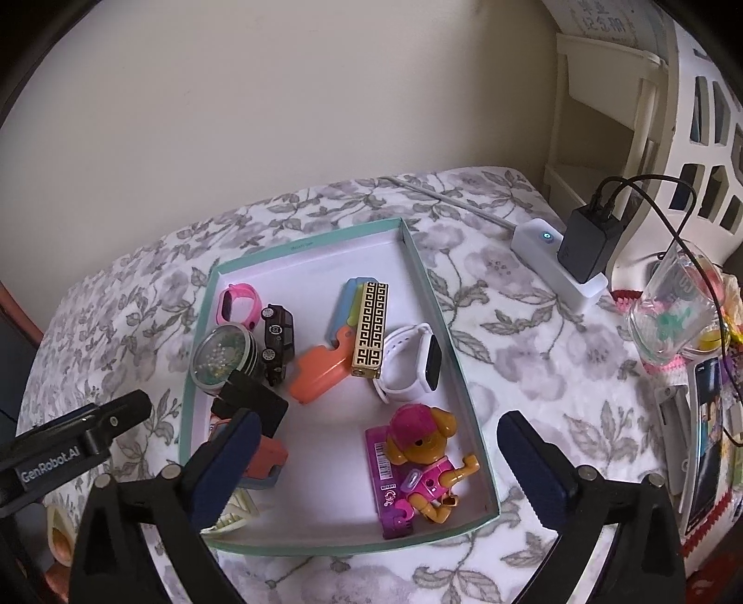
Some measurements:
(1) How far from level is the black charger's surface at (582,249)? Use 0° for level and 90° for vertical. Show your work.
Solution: Normal (right, down, forward): x=-0.88, y=0.46, z=-0.12
Up: x=-0.14, y=-0.63, z=-0.77
Result: 86 deg
